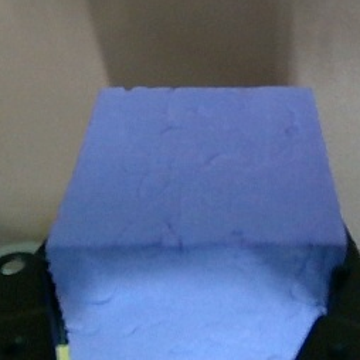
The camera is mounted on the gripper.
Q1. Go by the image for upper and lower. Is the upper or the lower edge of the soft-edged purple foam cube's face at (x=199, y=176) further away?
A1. Upper.

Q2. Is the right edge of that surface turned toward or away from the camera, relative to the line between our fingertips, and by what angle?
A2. Away by 6 degrees.

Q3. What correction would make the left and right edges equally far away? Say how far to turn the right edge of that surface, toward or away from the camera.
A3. Turn it toward the camera by 4 degrees.

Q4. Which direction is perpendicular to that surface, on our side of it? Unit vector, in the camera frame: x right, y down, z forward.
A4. (0.03, -0.73, -0.68)

